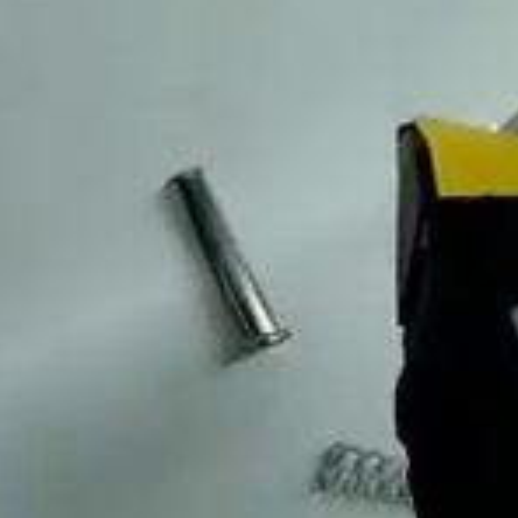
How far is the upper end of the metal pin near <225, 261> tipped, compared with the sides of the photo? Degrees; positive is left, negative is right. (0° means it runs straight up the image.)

26

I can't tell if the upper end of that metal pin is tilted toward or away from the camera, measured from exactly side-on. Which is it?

away

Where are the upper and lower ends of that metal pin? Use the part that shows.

<183, 172> and <270, 347>

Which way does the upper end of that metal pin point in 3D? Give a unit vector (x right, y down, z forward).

[-0.43, -0.89, 0.13]

